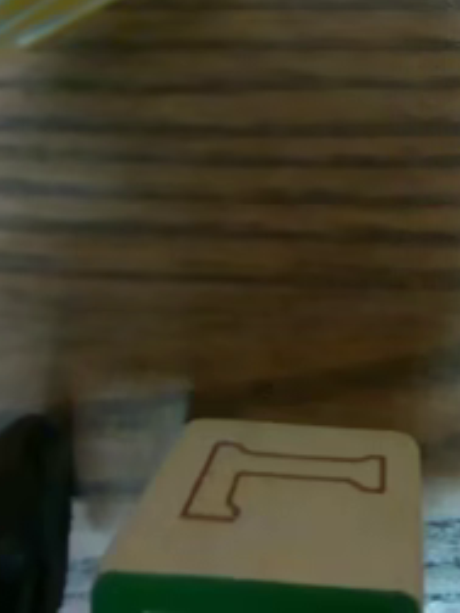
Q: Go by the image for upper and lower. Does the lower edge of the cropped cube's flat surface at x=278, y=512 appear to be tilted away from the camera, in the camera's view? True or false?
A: False.
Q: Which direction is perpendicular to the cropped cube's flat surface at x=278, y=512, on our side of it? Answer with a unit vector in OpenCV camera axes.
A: [0.00, -0.94, -0.33]
